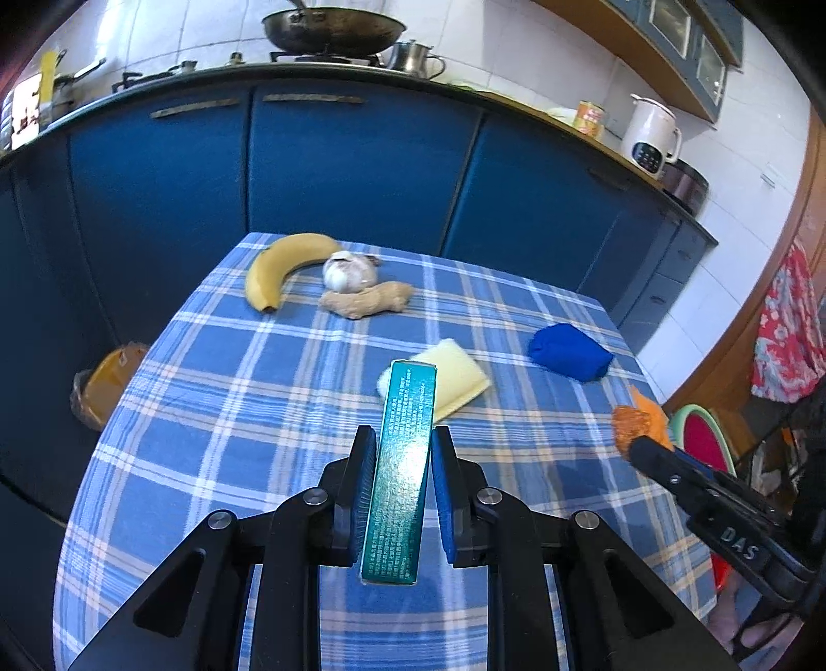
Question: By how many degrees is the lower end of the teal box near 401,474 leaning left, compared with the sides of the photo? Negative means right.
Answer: 7

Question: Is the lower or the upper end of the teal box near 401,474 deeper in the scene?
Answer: Upper

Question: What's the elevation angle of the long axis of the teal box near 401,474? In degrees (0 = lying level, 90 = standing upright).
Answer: 15°

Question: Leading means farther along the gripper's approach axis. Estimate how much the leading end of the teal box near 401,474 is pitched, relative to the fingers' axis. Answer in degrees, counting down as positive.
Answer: -43

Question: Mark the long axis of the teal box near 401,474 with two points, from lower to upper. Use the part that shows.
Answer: 386,584 and 415,361

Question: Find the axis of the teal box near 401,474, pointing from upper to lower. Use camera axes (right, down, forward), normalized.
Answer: [-0.10, 0.82, -0.57]

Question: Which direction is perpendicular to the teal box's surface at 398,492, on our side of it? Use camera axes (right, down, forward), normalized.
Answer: [0.11, -0.56, -0.82]

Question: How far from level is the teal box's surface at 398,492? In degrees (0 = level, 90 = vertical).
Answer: 16°

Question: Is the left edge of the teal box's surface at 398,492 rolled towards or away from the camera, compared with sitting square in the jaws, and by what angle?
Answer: Towards by 4°

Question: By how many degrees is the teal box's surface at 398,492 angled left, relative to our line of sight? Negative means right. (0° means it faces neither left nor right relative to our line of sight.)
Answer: -4

